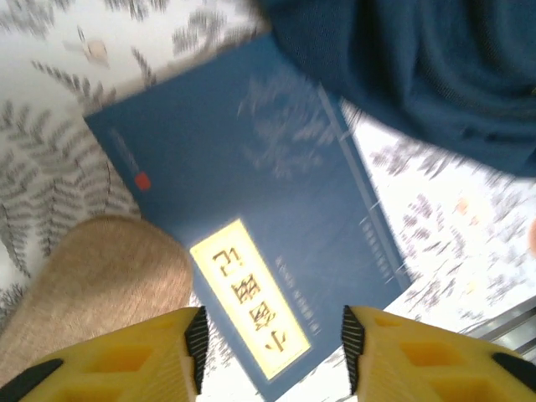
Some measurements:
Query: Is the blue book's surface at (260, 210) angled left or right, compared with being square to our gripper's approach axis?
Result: right
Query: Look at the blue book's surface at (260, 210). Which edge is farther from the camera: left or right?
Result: right
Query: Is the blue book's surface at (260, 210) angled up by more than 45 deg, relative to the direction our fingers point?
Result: nope
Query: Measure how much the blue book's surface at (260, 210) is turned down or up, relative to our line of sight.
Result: 6 deg down
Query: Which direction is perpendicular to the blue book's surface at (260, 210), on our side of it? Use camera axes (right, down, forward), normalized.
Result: x=0.36, y=0.08, z=-0.93
